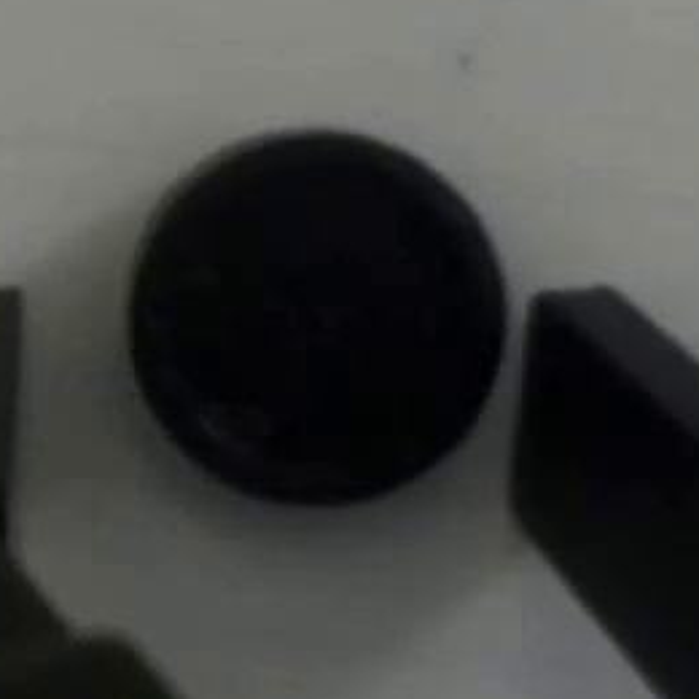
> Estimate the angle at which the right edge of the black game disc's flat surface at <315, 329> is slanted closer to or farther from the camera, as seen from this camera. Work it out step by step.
Normal (right, down, forward): x=0.18, y=0.09, z=-0.98
Result: 10 degrees farther
